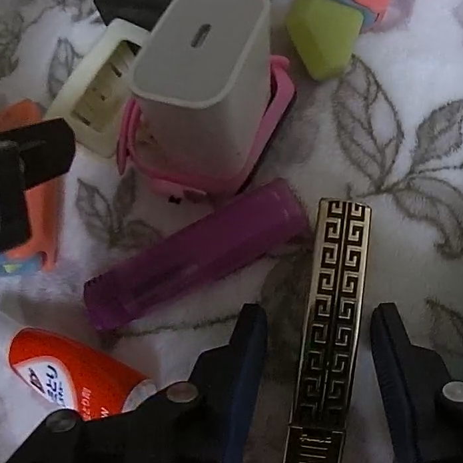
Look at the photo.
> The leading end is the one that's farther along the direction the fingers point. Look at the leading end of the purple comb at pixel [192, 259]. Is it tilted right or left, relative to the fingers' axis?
right
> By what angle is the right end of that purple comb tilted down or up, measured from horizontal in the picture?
up by 28 degrees
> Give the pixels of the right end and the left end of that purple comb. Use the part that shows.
[299, 202] and [87, 316]
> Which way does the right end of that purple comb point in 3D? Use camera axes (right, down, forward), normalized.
[0.88, -0.47, -0.07]
